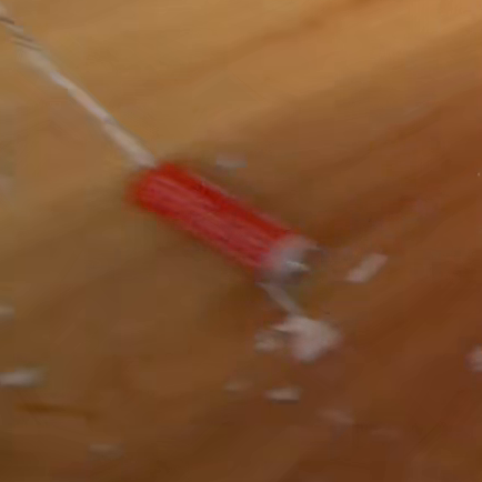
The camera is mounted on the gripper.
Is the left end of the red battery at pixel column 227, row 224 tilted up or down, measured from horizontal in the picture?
up
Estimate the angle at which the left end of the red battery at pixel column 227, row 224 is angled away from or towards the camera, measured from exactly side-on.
30 deg away from the camera
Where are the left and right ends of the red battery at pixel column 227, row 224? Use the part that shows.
column 143, row 174 and column 304, row 271
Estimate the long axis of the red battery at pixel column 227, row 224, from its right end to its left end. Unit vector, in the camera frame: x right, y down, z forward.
[-0.70, -0.53, 0.48]
